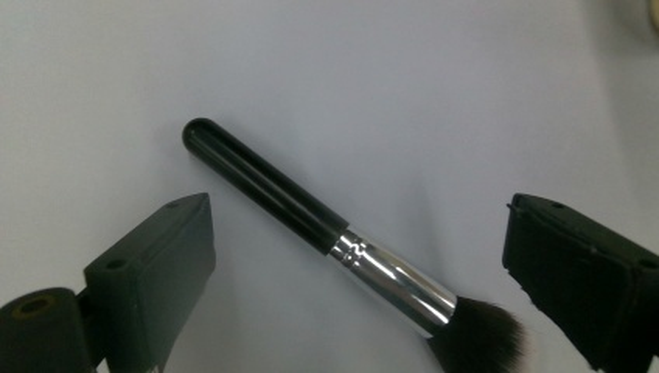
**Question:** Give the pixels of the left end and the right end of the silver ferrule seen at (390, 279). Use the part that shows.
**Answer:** (337, 241) and (449, 321)

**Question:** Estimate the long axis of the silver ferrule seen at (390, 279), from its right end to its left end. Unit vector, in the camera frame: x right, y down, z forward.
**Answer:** x=-0.81, y=-0.56, z=0.14

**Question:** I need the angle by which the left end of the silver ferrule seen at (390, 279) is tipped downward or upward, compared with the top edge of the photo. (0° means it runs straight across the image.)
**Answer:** up by 35 degrees

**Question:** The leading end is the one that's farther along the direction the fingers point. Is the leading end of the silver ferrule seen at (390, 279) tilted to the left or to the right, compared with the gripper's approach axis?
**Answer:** left

